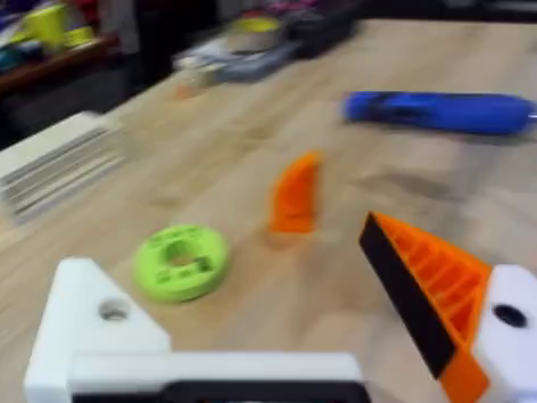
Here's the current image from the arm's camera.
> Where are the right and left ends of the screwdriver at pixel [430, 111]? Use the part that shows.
[534, 118] and [344, 105]
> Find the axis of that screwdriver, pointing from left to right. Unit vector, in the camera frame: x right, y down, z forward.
(0.89, 0.21, -0.40)
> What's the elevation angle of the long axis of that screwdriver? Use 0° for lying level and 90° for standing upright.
2°
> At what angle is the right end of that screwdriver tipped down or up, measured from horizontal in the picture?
4° down
